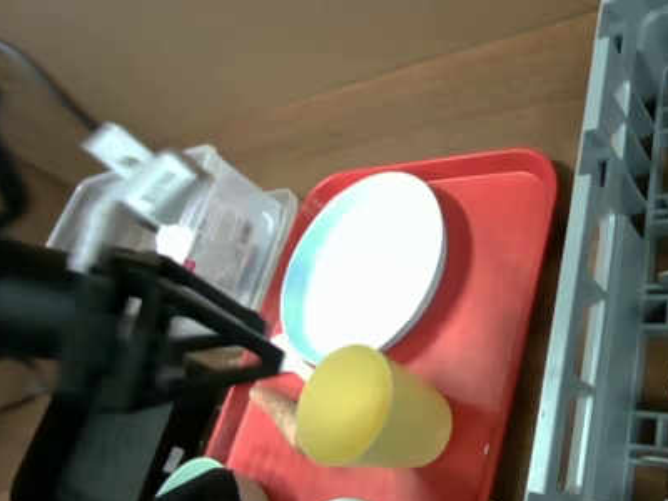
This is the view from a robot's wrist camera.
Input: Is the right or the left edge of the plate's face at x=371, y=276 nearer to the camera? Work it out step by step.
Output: Normal (right, down, forward): (-0.69, -0.42, -0.60)
Result: Right
